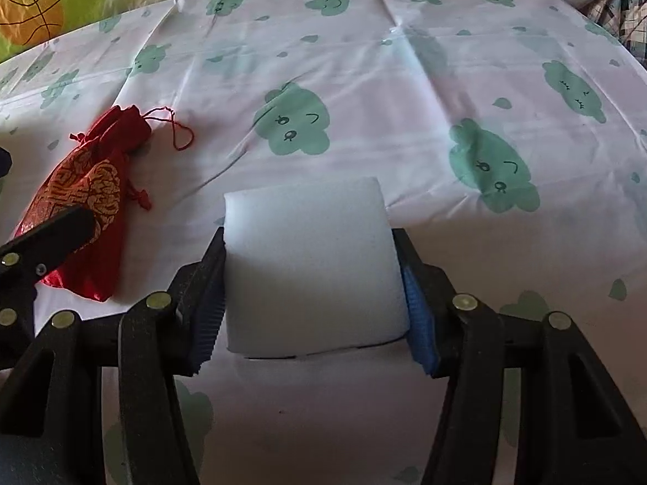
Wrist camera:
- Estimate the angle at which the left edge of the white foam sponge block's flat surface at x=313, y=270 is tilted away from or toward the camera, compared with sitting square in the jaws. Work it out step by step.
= Normal (right, down, forward): (-0.05, -0.38, -0.92)
Line between the fingertips: (1.00, 0.00, 0.05)
Result: Away from the camera by 5 deg.
